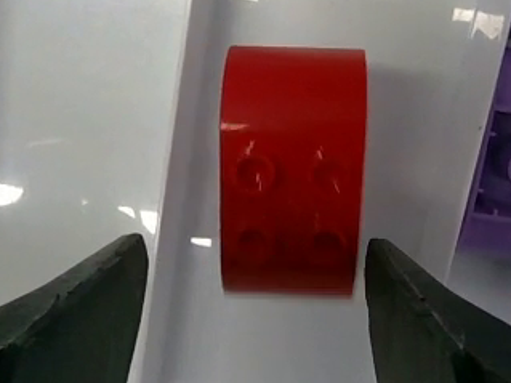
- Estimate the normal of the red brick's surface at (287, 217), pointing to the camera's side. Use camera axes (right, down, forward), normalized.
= x=-0.10, y=0.27, z=-0.96
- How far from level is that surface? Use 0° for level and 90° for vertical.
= 2 degrees
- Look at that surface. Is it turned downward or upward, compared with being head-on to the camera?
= Down
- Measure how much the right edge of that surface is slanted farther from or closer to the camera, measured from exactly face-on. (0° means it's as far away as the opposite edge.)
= Closer by 3 degrees
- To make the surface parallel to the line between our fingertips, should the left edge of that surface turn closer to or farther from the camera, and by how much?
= Turn it closer to the camera by 3 degrees
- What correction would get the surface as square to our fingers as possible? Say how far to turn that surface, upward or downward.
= Turn it down by 36 degrees
